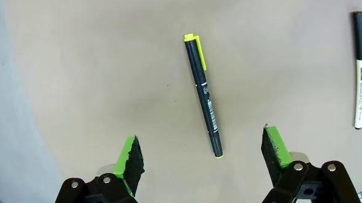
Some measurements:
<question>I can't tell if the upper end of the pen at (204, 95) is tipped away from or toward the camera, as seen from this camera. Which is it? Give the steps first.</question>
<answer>Ends: upper (190, 33); lower (218, 158)
Axis, lower to upper (right, down, forward): (-0.24, -0.91, -0.33)
Result: toward</answer>
